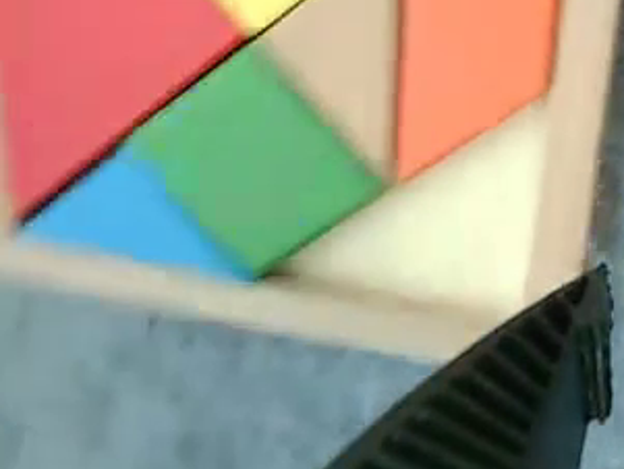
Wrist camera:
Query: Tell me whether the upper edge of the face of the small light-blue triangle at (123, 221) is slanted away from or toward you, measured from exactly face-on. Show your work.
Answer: Normal (right, down, forward): (-0.41, 0.46, -0.79)
Result: Toward
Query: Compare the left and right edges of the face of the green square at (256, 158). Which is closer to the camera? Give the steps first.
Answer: Normal (right, down, forward): (-0.41, 0.46, -0.79)
Result: Right
